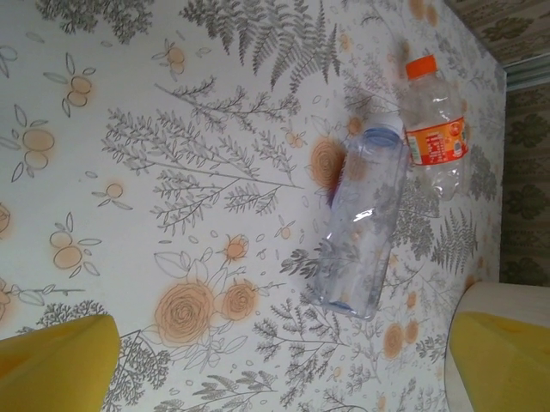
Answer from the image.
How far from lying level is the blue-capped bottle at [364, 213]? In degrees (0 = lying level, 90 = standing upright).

2°

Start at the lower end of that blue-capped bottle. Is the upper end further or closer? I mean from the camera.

further

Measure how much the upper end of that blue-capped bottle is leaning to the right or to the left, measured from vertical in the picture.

right by 13°

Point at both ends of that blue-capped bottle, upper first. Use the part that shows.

[387, 113] and [342, 312]

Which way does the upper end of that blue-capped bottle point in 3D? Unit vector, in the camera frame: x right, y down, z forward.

x=0.29, y=-0.91, z=0.29

